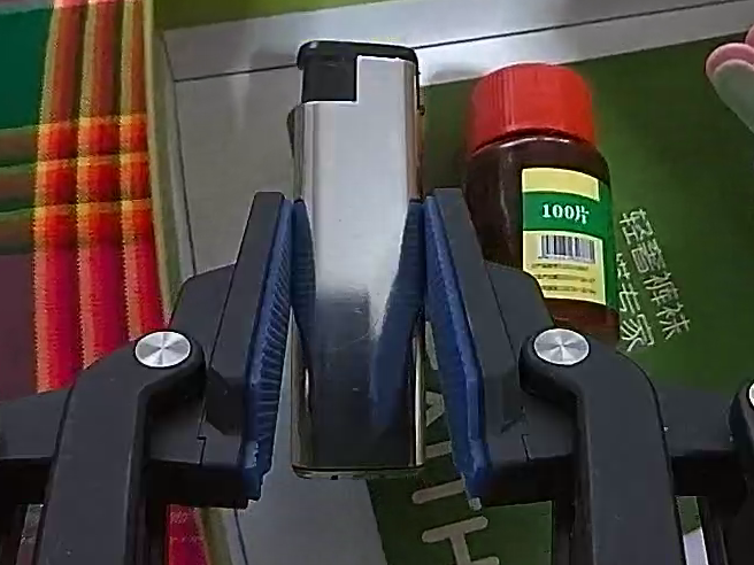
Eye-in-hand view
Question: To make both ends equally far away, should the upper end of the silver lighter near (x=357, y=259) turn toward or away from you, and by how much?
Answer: turn it 7 deg toward me

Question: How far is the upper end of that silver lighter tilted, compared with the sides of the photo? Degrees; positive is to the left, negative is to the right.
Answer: 0

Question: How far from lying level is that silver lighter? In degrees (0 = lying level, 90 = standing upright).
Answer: 15 deg

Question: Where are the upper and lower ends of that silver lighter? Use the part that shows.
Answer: (x=356, y=41) and (x=358, y=476)

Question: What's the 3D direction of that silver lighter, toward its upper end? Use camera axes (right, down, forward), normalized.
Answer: x=-0.01, y=-1.00, z=0.07

